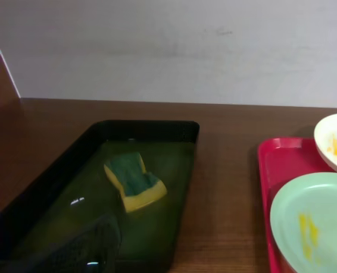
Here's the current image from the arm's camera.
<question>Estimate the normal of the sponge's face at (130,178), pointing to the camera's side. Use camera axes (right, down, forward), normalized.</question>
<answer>x=-0.01, y=-0.81, z=-0.59</answer>
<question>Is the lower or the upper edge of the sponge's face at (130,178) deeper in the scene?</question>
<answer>upper</answer>
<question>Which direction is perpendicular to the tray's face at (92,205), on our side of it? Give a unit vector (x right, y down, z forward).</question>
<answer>x=-0.11, y=-0.86, z=-0.50</answer>
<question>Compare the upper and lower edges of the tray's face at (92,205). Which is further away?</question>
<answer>upper</answer>
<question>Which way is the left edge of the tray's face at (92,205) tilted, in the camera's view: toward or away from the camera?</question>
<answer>away</answer>
